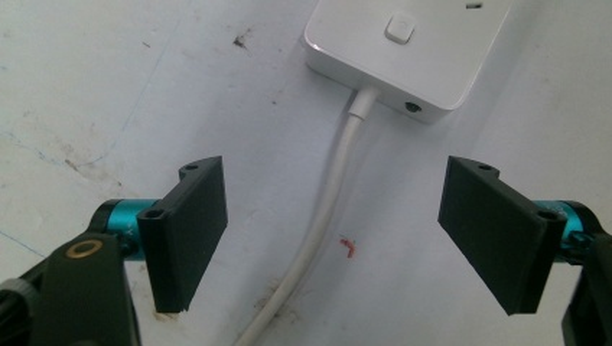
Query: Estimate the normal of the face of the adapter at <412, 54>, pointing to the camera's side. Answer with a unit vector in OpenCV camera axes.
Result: [-0.05, -0.08, -1.00]
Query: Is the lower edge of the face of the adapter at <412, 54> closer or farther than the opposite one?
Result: closer
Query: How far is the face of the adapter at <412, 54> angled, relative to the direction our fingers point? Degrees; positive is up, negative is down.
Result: 23
